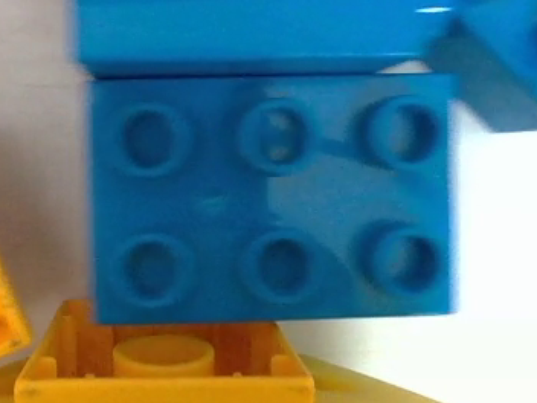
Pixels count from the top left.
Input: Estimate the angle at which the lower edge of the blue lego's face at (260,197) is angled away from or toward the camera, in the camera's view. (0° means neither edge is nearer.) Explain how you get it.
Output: Normal (right, down, forward): x=0.20, y=0.16, z=-0.97
Result: Away from the camera by 9 degrees.
